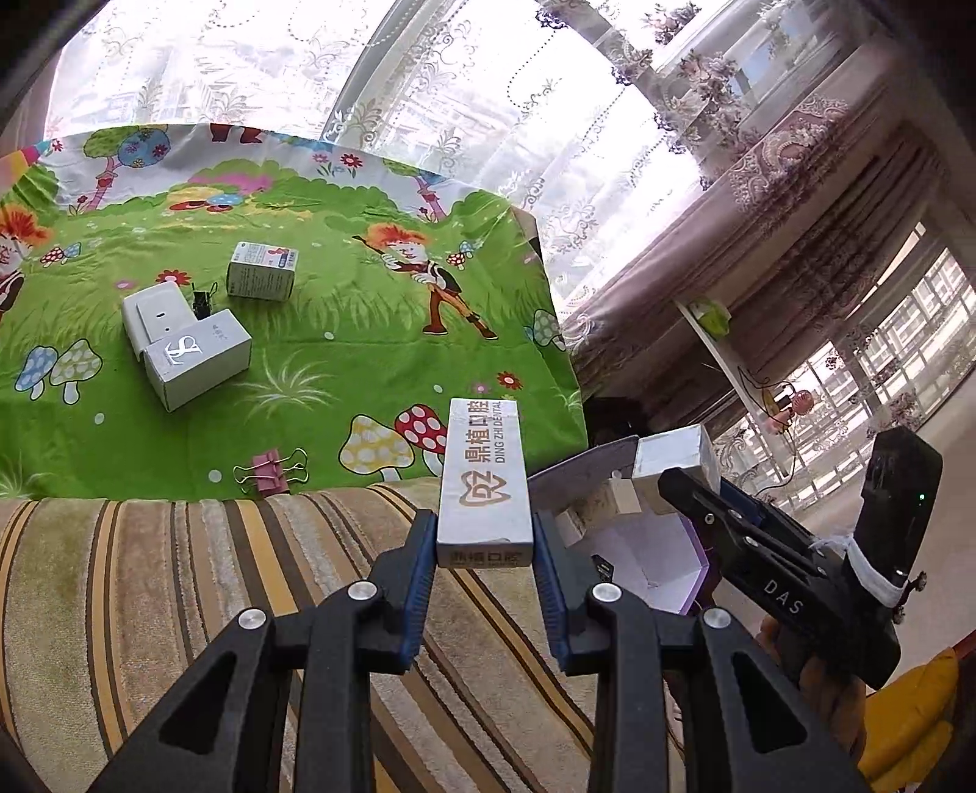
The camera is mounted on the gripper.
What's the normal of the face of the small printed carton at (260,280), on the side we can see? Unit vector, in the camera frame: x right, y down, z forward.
(0.25, 0.78, -0.57)
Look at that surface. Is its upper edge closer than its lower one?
yes
